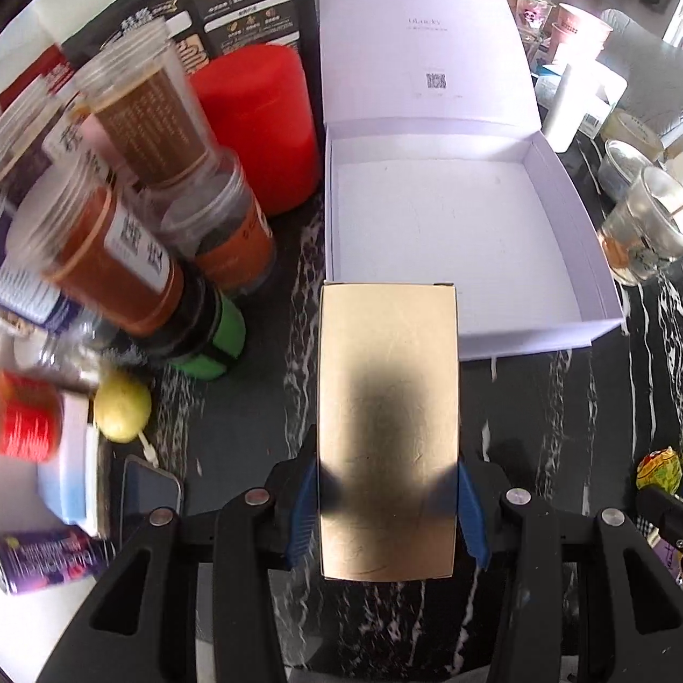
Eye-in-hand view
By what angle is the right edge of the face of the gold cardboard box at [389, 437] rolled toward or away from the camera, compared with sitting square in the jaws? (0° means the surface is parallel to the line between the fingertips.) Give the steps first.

Normal (right, down, forward): [-0.10, -0.18, -0.98]
Line between the fingertips: [0.99, 0.01, -0.11]
Result: 1 degree away

